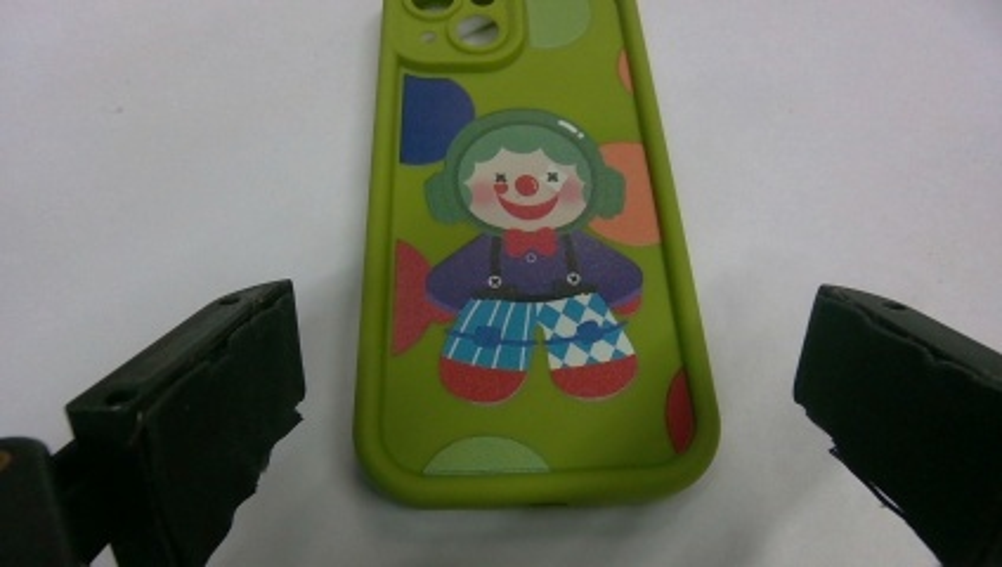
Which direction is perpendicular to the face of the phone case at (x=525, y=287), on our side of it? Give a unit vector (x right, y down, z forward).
x=0.03, y=-0.37, z=-0.93
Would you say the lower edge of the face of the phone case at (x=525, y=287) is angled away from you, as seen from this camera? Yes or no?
No.
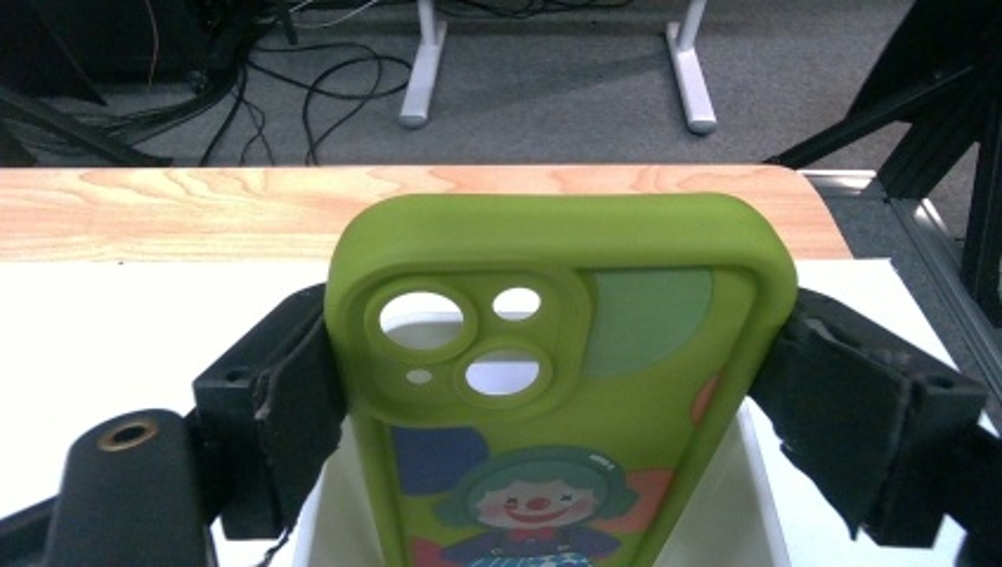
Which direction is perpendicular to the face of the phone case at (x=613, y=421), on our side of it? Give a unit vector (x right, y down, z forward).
x=0.07, y=0.58, z=-0.81
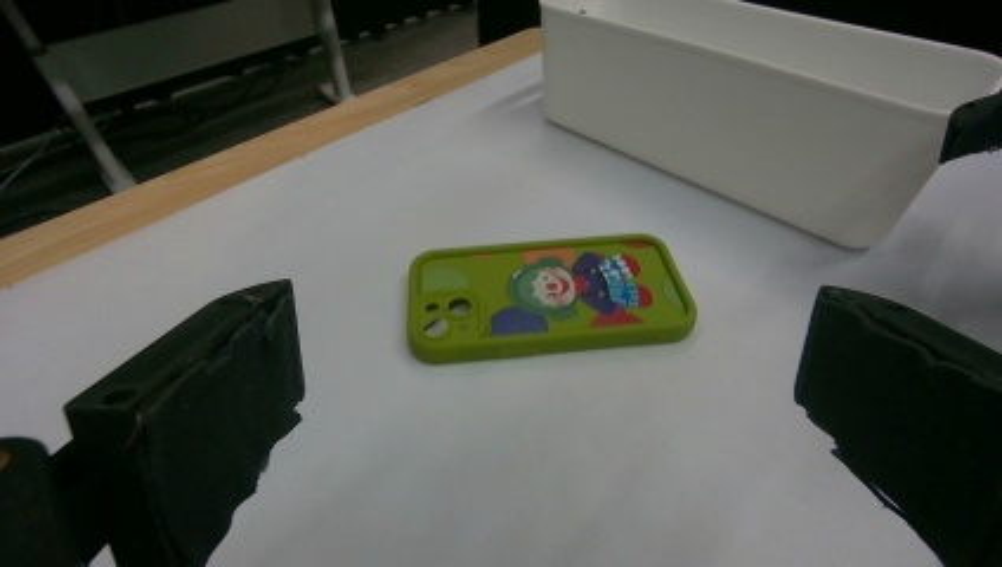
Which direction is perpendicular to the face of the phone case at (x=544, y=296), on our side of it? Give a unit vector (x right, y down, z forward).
x=-0.01, y=-0.71, z=-0.70
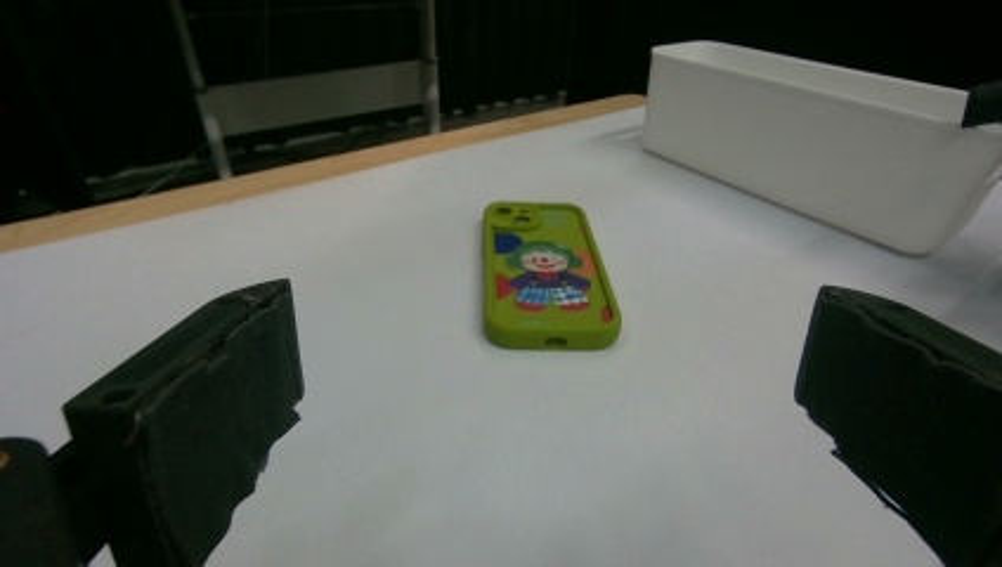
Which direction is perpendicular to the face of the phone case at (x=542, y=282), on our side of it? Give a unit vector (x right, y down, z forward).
x=0.03, y=-0.81, z=-0.58
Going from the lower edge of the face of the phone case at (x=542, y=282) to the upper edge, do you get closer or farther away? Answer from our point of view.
Farther away.
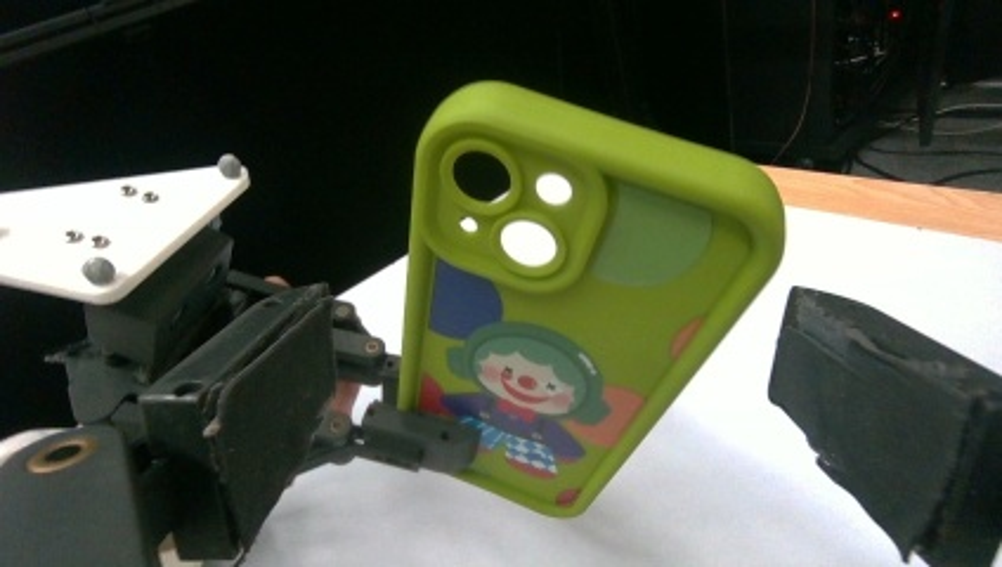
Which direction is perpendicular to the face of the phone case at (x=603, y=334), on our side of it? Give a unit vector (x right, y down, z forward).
x=-0.30, y=0.66, z=-0.68
